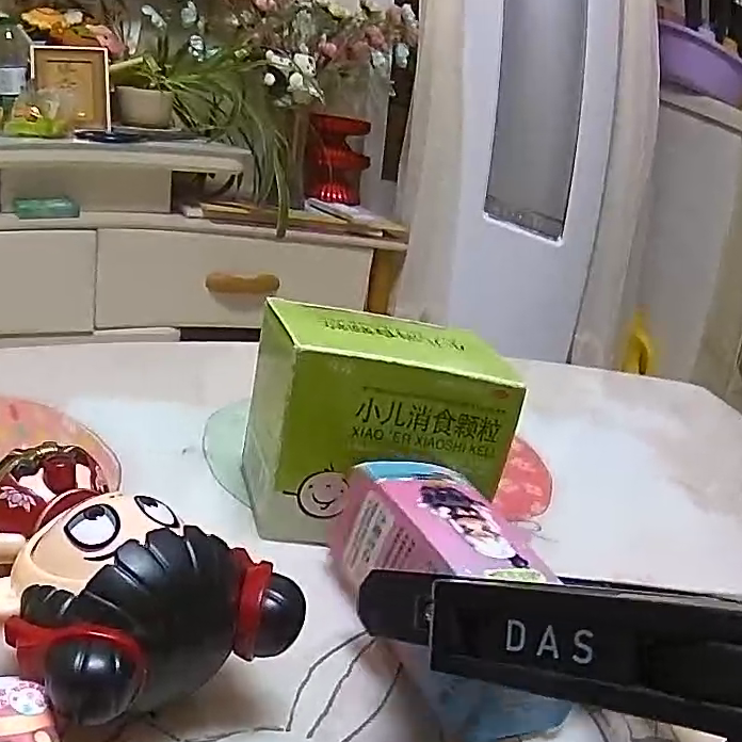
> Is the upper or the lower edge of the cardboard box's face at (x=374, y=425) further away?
lower
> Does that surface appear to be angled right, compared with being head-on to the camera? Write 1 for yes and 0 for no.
1
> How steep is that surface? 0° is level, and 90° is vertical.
89 deg
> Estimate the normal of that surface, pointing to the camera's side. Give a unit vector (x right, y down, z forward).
x=0.29, y=0.36, z=-0.89
